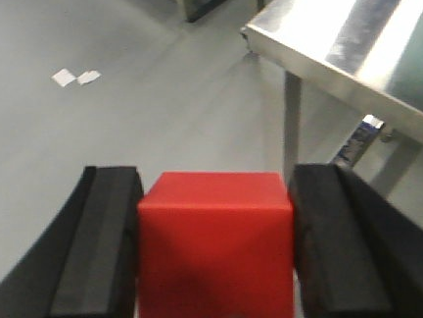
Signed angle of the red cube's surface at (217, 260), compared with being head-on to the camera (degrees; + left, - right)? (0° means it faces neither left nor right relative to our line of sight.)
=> 1
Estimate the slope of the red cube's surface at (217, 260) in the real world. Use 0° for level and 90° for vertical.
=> 55°
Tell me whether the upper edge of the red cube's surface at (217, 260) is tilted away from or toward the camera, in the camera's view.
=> toward the camera
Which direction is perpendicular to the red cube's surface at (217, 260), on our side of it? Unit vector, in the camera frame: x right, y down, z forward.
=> (-0.02, 0.40, -0.92)
